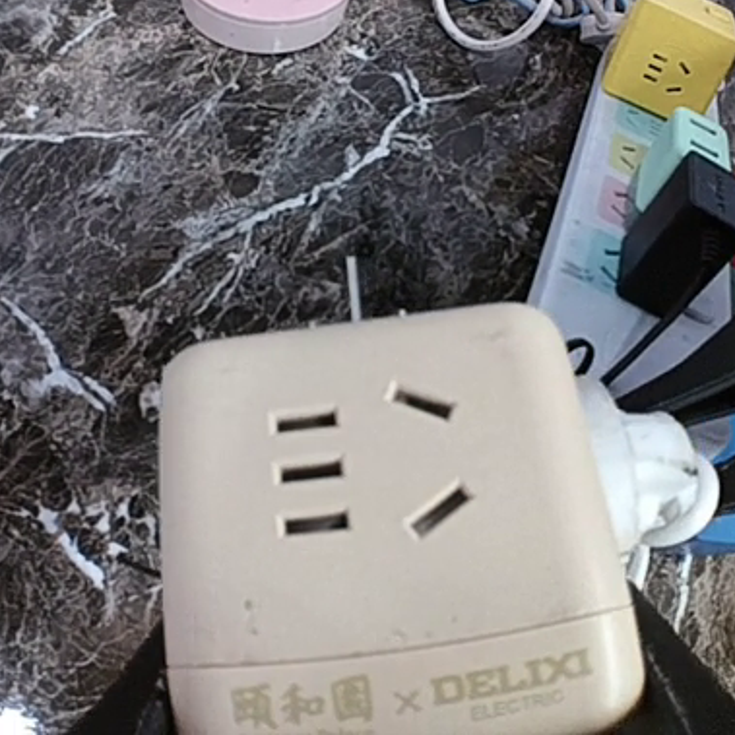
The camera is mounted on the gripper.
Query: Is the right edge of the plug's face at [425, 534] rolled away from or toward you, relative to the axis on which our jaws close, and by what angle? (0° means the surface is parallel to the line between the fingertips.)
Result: away by 2 degrees
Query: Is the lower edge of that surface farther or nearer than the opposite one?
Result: nearer
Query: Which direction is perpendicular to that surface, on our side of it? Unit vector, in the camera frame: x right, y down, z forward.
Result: x=-0.04, y=-0.43, z=-0.90
